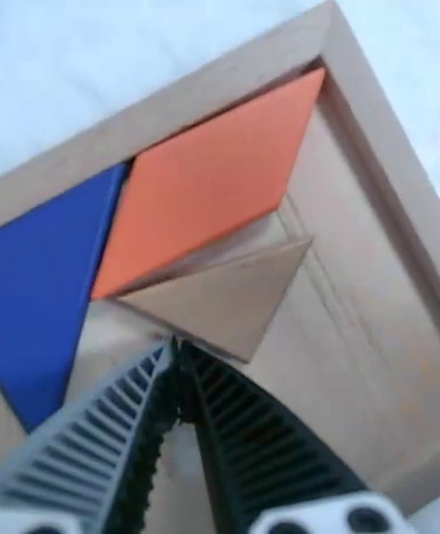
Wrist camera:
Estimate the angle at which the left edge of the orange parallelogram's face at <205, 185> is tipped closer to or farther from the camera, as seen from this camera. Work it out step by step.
Normal (right, down, forward): (0.09, 0.00, -1.00)
Result: closer by 4 degrees
